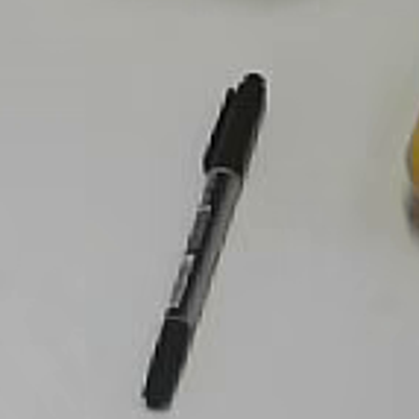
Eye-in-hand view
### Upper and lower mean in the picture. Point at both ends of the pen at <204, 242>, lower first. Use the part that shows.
<154, 409> and <254, 74>

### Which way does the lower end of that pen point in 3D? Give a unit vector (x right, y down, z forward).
(-0.21, 0.70, -0.68)

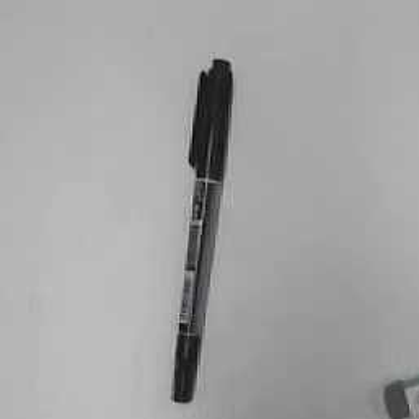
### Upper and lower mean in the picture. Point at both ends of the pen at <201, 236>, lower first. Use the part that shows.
<183, 402> and <220, 60>

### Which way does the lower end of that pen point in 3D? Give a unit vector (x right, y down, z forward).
(-0.12, 0.98, -0.13)

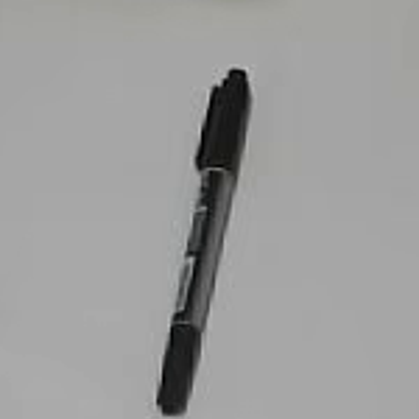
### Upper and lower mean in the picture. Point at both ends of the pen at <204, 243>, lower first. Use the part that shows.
<171, 415> and <236, 70>

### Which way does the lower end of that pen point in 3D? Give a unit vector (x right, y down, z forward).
(-0.15, 0.75, -0.64)

